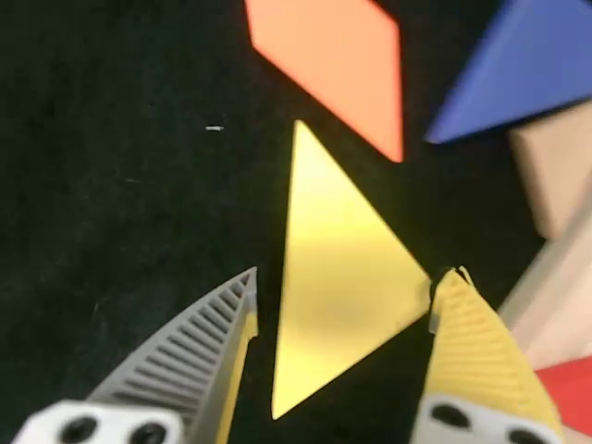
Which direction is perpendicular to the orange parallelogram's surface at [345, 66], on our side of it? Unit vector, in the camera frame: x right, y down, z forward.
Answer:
x=0.08, y=0.35, z=-0.93
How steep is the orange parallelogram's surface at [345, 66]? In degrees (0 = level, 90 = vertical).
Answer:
2 degrees
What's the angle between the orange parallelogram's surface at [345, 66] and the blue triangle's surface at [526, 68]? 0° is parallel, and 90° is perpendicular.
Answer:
2 degrees
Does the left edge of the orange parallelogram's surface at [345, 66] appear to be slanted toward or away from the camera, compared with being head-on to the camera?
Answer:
toward the camera
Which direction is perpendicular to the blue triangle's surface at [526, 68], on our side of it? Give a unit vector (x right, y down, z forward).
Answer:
x=0.06, y=0.33, z=-0.94
